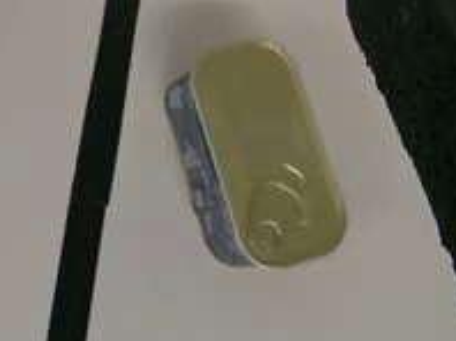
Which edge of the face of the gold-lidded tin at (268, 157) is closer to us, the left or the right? left
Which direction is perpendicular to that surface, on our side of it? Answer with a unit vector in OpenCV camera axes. [0.34, -0.11, -0.94]
